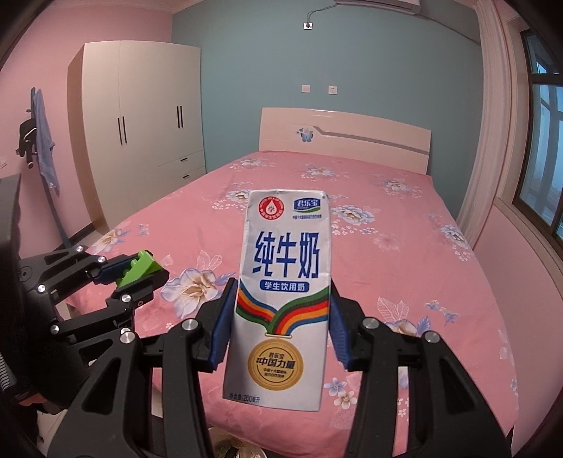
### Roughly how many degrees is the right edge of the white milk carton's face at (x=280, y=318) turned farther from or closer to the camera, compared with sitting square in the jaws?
Closer by 8 deg.

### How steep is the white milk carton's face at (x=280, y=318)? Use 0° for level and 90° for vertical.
35 deg.

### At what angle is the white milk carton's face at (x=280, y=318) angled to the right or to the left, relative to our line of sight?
Left by 7 deg.

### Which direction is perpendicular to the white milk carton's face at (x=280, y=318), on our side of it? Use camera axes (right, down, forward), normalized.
[-0.13, -0.40, -0.91]

